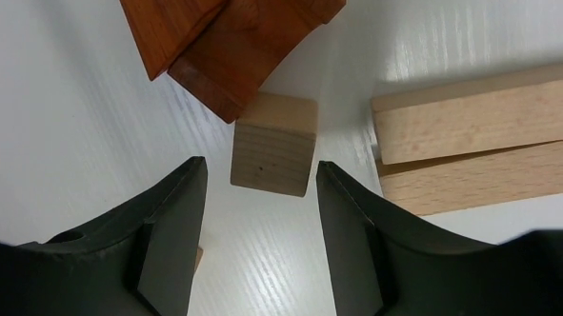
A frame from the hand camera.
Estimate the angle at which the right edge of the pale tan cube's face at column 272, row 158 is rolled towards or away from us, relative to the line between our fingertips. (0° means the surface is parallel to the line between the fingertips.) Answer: 9° towards us
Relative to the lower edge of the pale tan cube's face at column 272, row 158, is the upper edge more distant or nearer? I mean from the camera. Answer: nearer
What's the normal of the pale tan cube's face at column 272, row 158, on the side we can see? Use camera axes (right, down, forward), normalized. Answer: [-0.10, 0.51, -0.85]
